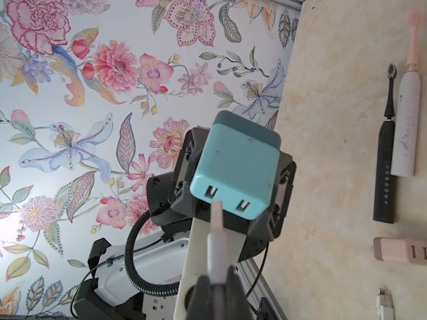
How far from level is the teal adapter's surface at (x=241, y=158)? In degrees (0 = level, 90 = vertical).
82 degrees
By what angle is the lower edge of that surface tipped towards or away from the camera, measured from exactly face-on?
21 degrees towards
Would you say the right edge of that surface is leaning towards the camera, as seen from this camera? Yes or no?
no
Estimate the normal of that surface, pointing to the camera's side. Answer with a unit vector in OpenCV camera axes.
x=0.14, y=-0.34, z=-0.93
